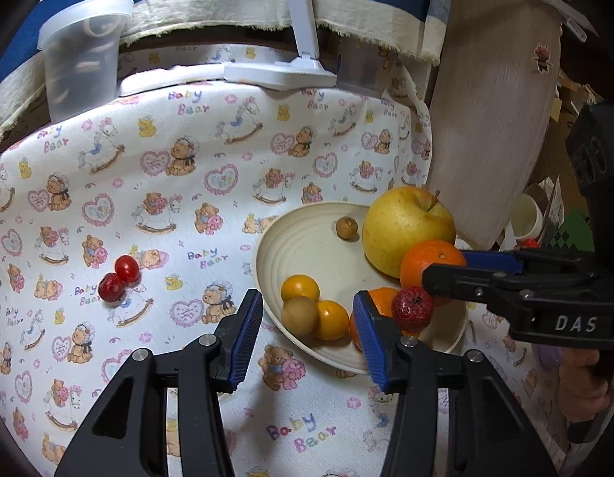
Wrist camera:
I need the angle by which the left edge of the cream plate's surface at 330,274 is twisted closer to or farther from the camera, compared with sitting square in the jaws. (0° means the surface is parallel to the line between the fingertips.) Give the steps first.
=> Normal (right, down, forward): (0.14, -0.75, -0.64)
Line between the fingertips: (1.00, 0.01, 0.02)
Result: 7 degrees closer
